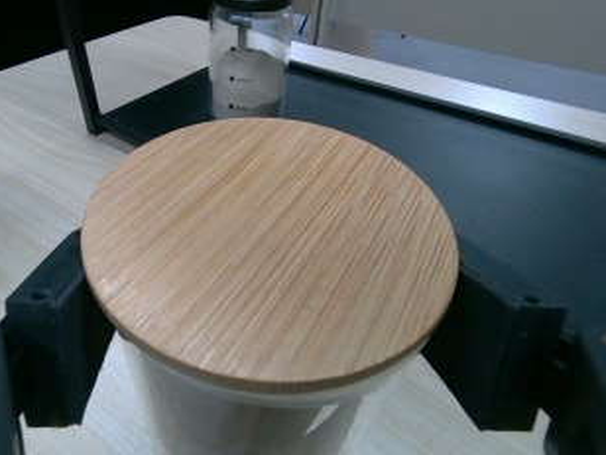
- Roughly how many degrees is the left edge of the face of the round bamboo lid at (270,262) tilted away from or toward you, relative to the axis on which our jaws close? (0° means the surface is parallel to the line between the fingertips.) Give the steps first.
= Normal (right, down, forward): [0.15, -0.70, -0.70]
Line between the fingertips: [0.98, 0.00, 0.20]
Result: toward by 1°
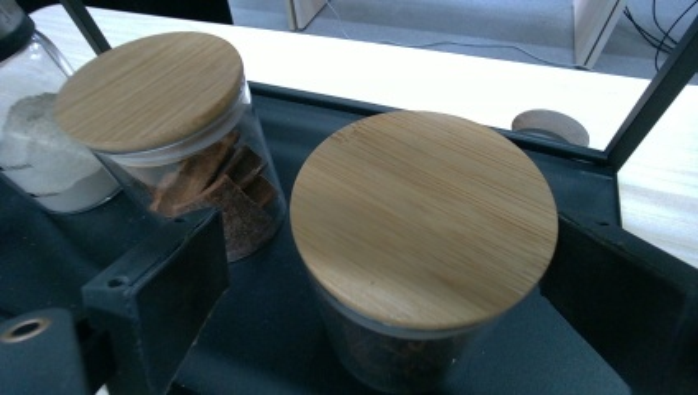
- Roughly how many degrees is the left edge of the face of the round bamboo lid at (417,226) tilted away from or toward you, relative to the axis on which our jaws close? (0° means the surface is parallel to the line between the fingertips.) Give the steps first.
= Normal (right, down, forward): [-0.06, -0.59, -0.80]
Line between the fingertips: [1.00, 0.01, 0.01]
Result: away by 4°
